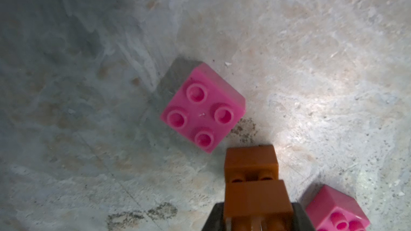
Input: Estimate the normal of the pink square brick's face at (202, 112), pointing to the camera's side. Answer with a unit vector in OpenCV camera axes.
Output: [-0.20, 0.39, -0.90]
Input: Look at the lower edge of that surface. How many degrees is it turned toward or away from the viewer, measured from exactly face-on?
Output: away by 22 degrees
